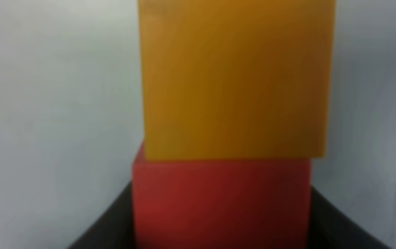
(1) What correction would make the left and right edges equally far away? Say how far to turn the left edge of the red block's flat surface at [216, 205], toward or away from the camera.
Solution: Turn it 3 degrees away from the camera.
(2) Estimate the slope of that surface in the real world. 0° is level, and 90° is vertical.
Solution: 2 degrees.
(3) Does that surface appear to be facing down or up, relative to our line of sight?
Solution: Down.
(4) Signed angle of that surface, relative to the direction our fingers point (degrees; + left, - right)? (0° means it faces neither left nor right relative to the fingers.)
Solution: 1
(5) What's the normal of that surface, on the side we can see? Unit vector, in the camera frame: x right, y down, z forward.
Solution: [0.00, 0.22, -0.98]
